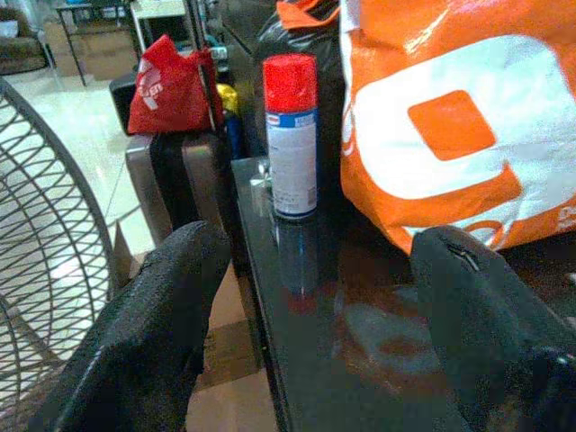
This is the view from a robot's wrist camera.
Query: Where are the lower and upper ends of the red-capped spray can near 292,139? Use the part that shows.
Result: 294,219 and 289,53
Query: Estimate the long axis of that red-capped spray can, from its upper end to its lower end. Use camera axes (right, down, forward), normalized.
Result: (0.03, 0.82, 0.57)
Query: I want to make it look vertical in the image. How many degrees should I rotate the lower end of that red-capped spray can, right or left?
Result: Turn it 2° left
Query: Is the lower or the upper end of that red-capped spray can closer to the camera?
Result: The upper end
